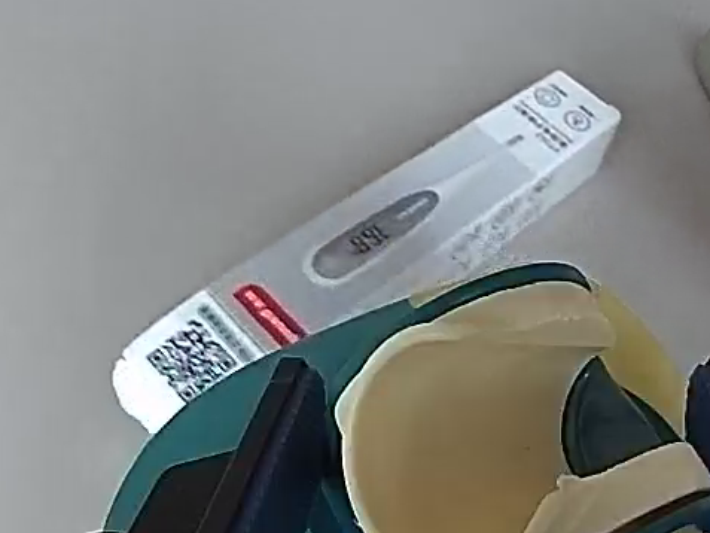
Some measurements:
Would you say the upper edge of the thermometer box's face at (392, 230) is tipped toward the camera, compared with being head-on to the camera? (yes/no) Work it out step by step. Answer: Normal (right, down, forward): [0.15, -0.59, -0.80]
Result: no
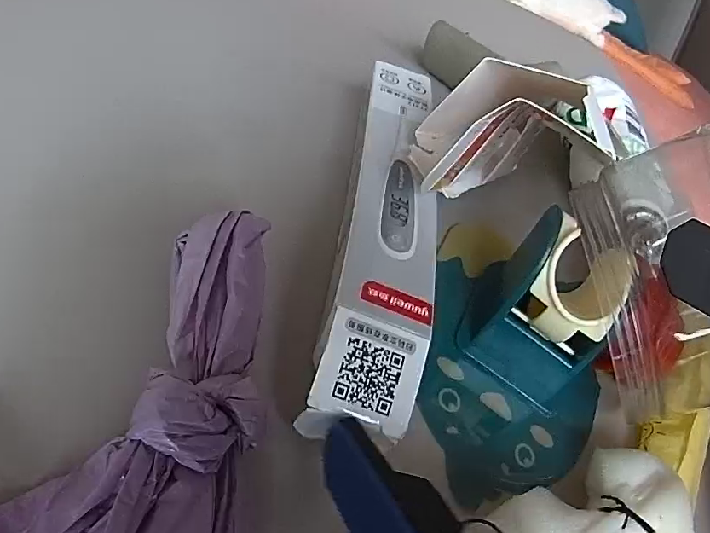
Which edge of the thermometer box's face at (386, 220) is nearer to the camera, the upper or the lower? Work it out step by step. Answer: Normal (right, down, forward): [0.33, -0.62, -0.71]
Result: the lower edge
